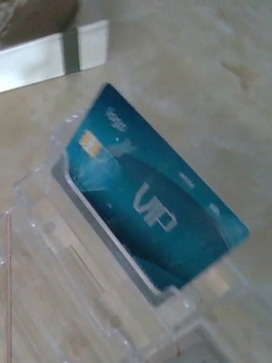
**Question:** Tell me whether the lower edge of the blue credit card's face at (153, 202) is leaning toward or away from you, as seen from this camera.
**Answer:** away

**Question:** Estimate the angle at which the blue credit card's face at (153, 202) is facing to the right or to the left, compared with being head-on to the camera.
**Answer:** 33° left

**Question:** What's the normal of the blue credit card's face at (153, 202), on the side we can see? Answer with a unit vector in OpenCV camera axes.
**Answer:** (-0.58, 0.10, -0.81)

